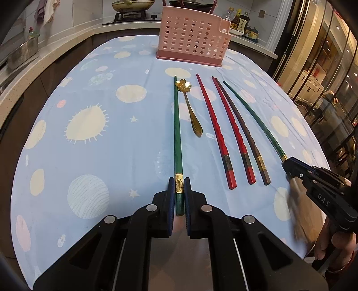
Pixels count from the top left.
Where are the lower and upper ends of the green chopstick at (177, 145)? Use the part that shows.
(180, 215) and (175, 76)
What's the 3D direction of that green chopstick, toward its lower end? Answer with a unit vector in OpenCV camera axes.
(0.04, 0.82, -0.57)
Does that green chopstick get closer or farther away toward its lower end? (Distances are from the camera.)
closer
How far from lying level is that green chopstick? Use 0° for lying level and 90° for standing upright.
1°
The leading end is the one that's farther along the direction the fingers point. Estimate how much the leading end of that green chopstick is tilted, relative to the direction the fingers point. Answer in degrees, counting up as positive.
39
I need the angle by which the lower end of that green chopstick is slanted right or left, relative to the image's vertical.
right by 2°
